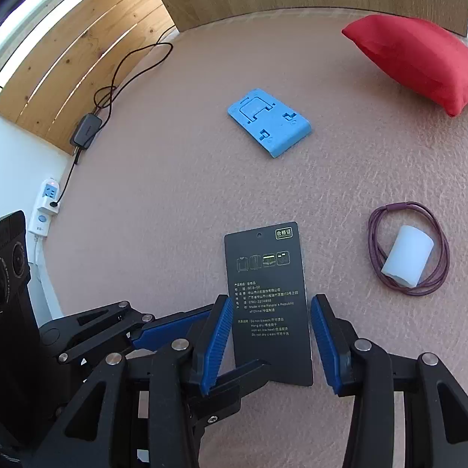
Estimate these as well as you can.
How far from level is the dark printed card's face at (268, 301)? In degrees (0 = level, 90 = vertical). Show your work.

Normal (right, down, forward): (-0.47, -0.25, -0.85)
Up: (-0.48, -0.24, -0.84)
Result: 0 deg.

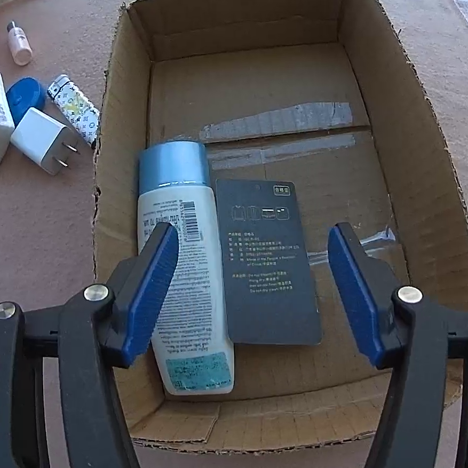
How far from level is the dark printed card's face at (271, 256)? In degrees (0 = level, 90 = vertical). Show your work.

Normal (right, down, forward): (-0.04, -0.26, -0.96)
Up: (-0.08, -0.17, -0.98)
Result: 5 deg.

